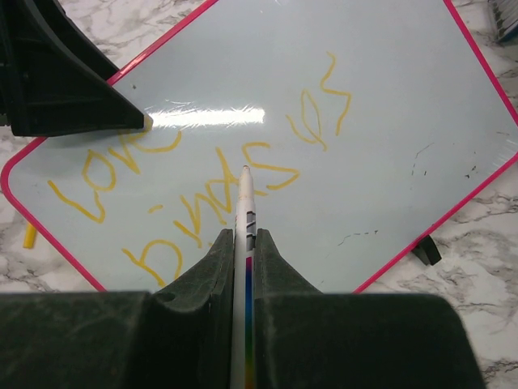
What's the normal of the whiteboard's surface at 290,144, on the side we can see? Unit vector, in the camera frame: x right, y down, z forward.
[0.09, 0.03, -1.00]
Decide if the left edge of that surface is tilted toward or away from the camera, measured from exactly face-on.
Toward.
